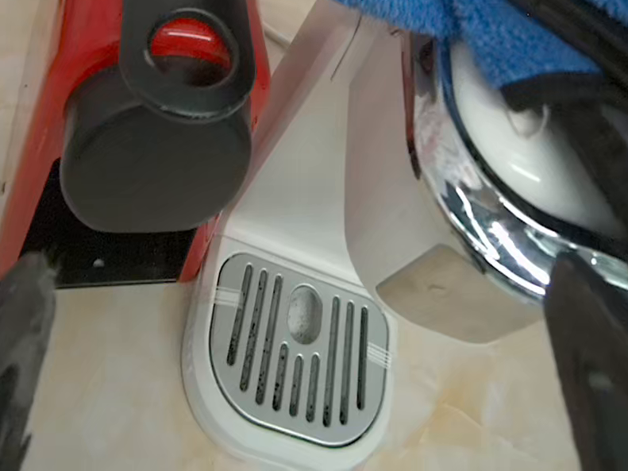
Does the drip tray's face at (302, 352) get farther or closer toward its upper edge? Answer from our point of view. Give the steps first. Normal (right, down, forward): [0.39, -0.40, -0.83]
Result: Farther.
